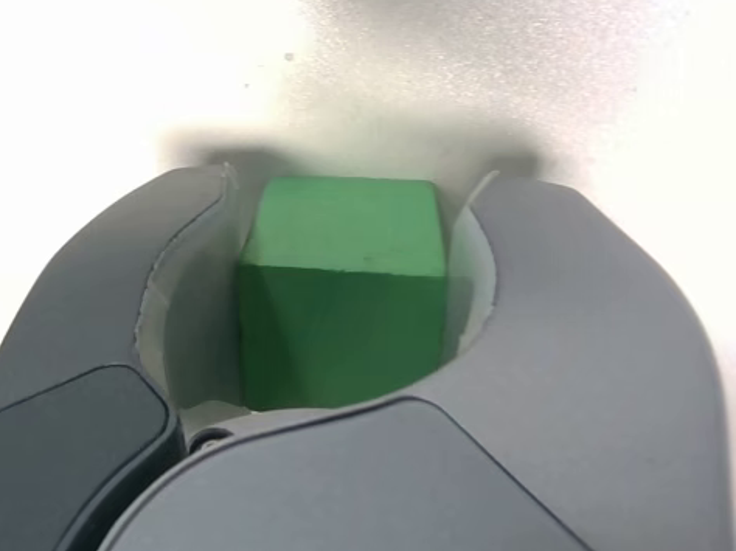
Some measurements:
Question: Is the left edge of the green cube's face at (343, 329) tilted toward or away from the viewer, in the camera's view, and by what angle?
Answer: 4 deg away

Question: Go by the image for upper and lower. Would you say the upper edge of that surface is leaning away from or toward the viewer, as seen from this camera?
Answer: Toward

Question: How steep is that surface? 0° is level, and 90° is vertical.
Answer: 8 deg

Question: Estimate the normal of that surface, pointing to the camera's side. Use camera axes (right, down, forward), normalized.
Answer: (-0.02, 0.45, -0.89)

